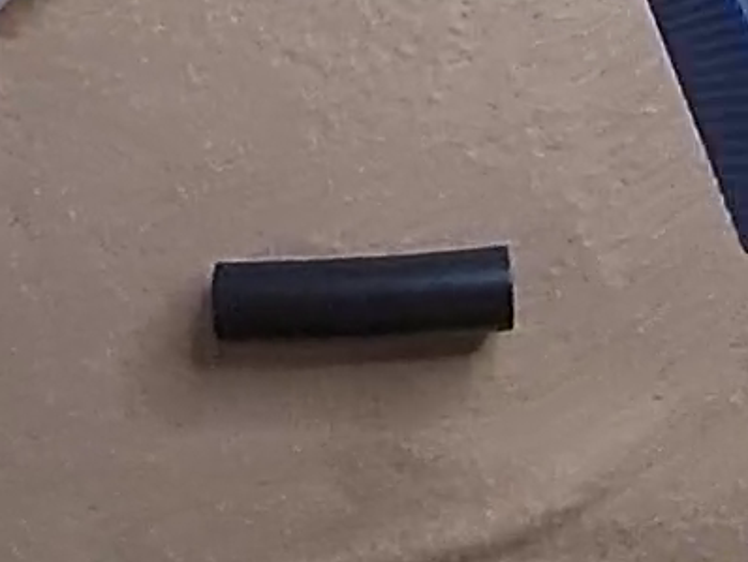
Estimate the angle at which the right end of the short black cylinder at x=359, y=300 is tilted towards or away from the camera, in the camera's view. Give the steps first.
Ends: right x=514, y=287; left x=203, y=305
Axis, left to right (right, down, forward): [1.00, -0.06, -0.04]
Result: towards the camera by 3 degrees
